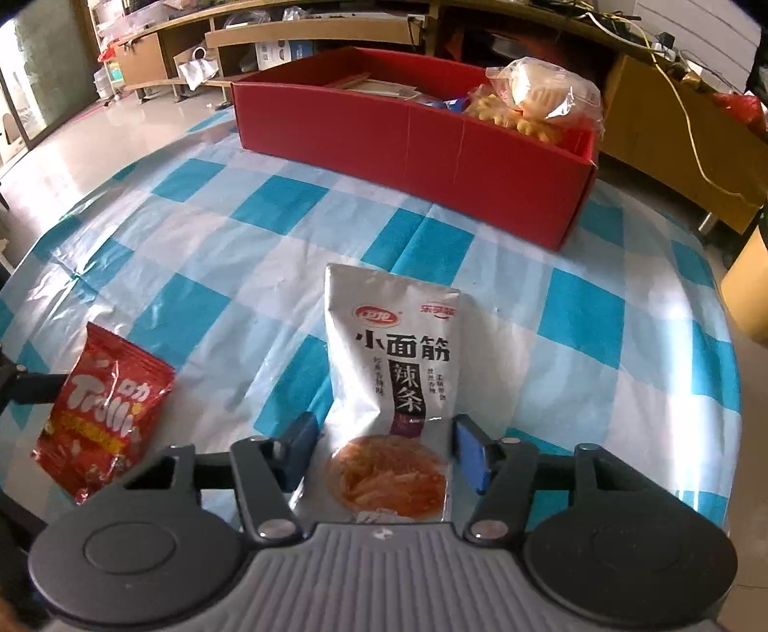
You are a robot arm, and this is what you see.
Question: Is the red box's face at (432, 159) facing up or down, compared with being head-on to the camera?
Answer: down

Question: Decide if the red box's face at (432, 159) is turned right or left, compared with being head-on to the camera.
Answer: left

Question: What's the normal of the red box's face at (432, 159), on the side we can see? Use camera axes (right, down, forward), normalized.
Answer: x=-0.49, y=0.69, z=-0.53

